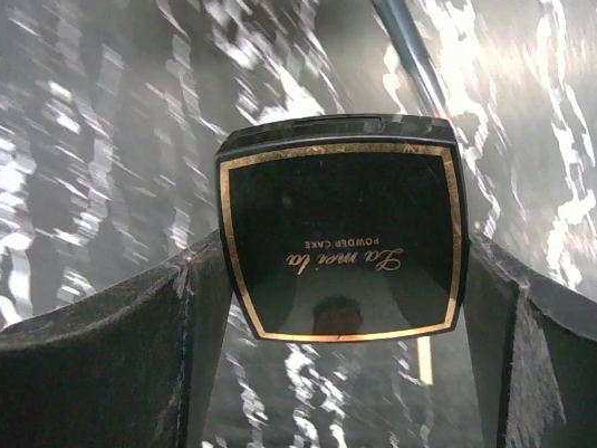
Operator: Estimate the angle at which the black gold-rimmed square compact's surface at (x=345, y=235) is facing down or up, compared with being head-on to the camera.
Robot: 22° down
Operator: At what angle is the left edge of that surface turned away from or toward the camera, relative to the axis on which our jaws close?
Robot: 2° away from the camera
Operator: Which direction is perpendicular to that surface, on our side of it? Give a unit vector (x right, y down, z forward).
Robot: [-0.16, 0.35, -0.92]
